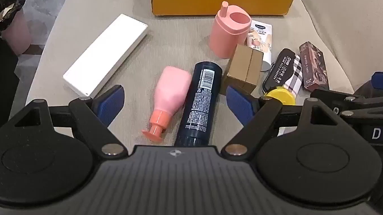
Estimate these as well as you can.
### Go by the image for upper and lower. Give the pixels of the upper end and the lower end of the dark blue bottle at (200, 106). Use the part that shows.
(210, 61) and (190, 150)

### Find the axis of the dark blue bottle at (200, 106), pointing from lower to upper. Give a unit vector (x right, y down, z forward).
x=0.22, y=-0.92, z=0.34

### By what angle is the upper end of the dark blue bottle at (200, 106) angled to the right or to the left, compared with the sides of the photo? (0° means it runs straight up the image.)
right by 13 degrees

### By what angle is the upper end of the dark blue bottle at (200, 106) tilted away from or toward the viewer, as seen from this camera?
away by 22 degrees

